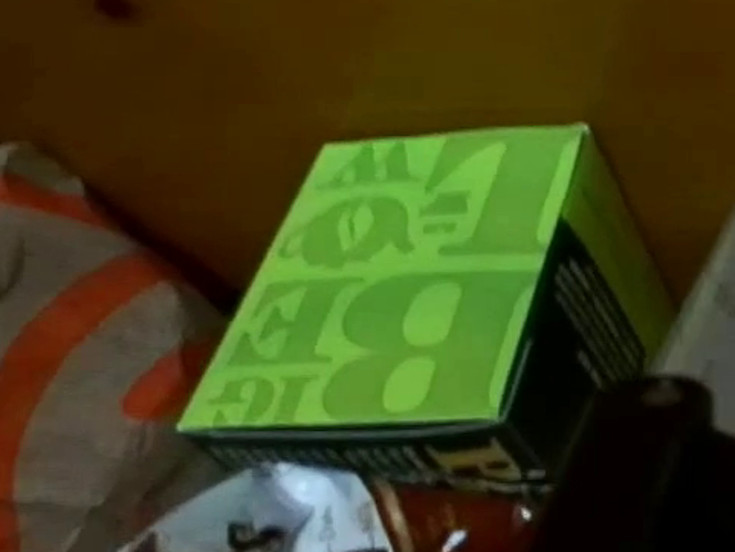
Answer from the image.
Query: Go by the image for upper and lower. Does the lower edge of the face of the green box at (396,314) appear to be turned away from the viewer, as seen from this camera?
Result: No.
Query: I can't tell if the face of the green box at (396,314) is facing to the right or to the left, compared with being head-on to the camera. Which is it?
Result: Left.
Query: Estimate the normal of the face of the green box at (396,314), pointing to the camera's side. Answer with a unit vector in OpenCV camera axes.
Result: (-0.44, -0.60, -0.67)
